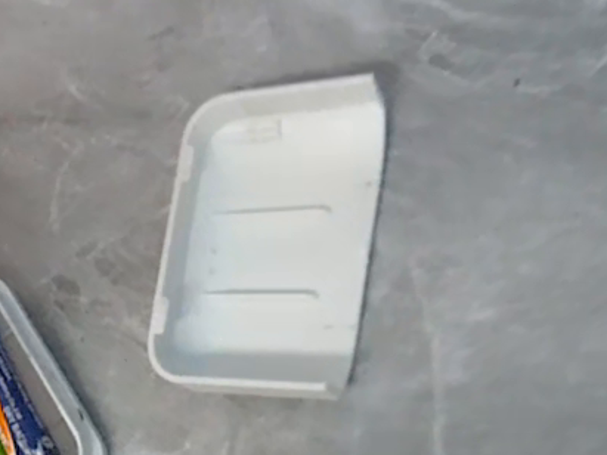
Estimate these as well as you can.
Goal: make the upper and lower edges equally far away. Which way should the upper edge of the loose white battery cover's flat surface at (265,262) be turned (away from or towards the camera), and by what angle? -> turn it 20 degrees towards the camera
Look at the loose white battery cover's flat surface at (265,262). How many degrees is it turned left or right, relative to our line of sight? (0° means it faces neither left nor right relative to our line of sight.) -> 20 degrees left
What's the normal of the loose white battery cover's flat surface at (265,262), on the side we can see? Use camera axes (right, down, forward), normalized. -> x=-0.29, y=-0.36, z=-0.89
